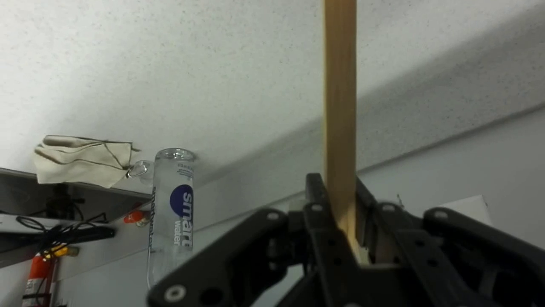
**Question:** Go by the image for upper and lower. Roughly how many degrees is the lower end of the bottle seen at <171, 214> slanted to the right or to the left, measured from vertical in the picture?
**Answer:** Left by 4°

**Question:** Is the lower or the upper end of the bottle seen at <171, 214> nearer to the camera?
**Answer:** Lower

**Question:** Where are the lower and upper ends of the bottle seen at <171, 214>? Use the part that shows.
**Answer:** <166, 286> and <175, 148>

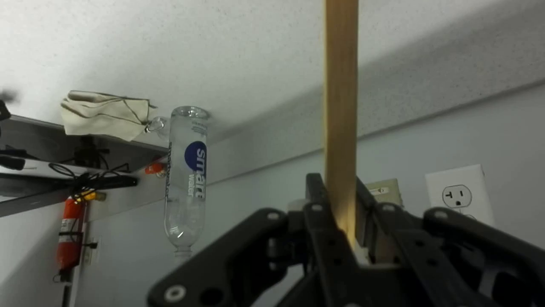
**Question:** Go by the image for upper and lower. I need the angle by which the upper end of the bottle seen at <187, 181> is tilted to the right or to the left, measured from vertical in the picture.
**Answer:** Right by 2°

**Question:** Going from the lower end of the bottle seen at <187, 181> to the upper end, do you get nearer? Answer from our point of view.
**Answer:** No

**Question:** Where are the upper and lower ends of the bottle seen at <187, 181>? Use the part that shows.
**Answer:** <190, 106> and <183, 261>

